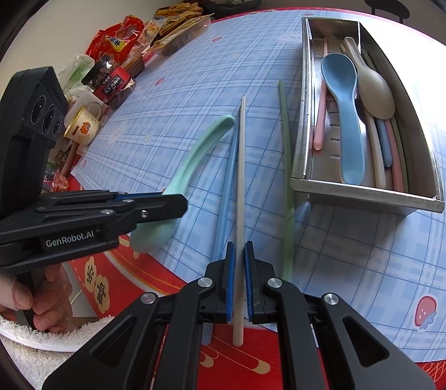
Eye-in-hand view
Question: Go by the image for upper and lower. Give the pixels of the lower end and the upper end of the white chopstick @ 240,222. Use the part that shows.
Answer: 238,346 and 242,96

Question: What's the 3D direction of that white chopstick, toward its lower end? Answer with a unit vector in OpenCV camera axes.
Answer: (-0.05, 0.93, -0.37)

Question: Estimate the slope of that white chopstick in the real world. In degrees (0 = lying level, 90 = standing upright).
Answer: 1°

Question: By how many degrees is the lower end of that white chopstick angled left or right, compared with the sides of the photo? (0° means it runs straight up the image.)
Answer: 1° left

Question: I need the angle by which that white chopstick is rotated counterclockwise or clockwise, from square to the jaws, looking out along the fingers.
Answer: 1° clockwise

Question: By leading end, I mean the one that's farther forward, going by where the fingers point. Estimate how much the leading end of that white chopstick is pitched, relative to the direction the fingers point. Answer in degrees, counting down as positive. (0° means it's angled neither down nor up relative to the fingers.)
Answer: -55

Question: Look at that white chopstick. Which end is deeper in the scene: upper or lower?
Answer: upper

